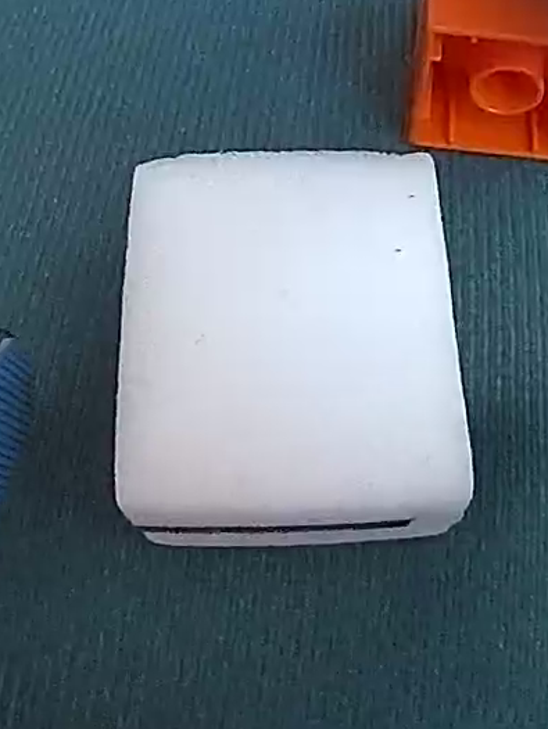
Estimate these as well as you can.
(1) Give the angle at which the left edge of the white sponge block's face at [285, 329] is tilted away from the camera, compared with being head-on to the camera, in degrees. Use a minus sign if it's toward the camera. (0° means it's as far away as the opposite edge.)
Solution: 0
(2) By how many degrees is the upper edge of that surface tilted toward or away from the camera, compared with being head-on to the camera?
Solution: 22° away.
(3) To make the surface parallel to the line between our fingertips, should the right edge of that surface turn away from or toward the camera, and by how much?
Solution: Turn it 1° toward the camera.
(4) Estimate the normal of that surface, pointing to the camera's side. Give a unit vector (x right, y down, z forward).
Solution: x=0.00, y=-0.34, z=-0.94
